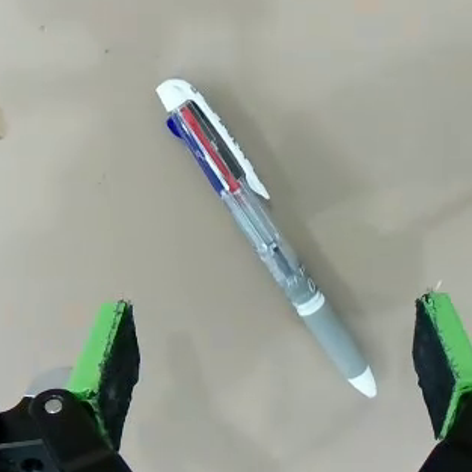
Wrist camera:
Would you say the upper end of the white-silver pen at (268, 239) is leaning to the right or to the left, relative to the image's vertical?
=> Left
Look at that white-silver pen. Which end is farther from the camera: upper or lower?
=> Lower
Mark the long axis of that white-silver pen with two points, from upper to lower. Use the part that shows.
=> (168, 78) and (370, 398)
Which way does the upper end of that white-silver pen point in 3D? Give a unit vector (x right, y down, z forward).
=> x=-0.52, y=-0.80, z=-0.31
